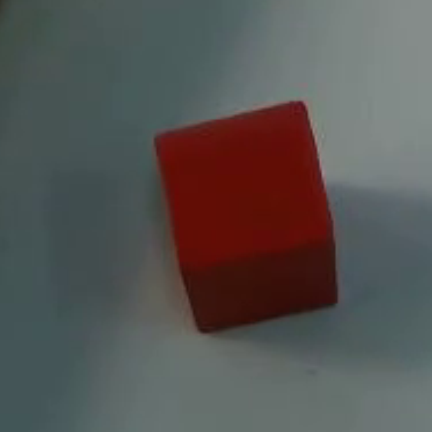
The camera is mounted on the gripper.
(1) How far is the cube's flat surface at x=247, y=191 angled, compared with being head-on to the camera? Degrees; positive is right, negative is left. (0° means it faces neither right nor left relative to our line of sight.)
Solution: -6
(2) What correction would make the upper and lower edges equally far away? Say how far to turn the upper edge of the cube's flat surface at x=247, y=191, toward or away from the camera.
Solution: Turn it 30° toward the camera
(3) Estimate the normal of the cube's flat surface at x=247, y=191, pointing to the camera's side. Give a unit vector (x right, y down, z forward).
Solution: [-0.11, -0.48, -0.87]
